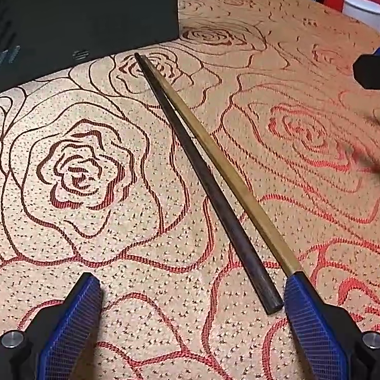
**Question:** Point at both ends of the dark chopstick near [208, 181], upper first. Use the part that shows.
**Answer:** [136, 54] and [277, 311]

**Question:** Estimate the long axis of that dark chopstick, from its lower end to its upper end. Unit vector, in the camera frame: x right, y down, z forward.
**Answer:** [-0.33, -0.69, 0.65]

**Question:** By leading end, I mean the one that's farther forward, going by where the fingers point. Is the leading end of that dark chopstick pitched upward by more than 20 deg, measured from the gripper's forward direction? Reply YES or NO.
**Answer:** YES

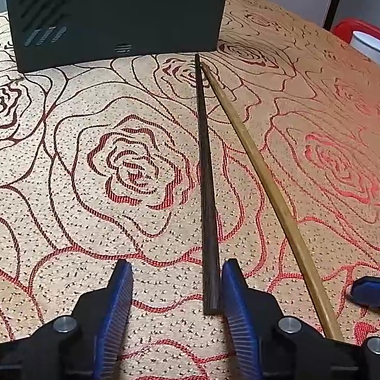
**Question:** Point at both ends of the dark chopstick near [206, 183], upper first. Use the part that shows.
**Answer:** [196, 53] and [212, 314]

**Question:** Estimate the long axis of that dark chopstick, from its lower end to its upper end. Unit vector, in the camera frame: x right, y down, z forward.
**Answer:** [-0.01, -0.75, 0.66]

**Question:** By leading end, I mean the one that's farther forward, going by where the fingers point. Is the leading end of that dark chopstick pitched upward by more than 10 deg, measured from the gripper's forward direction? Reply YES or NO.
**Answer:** YES

